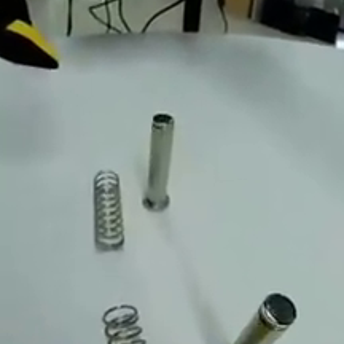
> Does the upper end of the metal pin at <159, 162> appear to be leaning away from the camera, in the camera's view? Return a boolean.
false
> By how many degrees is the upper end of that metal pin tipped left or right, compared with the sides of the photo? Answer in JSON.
{"direction": "right", "degrees": 6}
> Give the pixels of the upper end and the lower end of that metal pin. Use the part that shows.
<164, 114> and <154, 210>
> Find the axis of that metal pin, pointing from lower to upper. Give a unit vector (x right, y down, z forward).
x=0.11, y=-0.79, z=-0.61
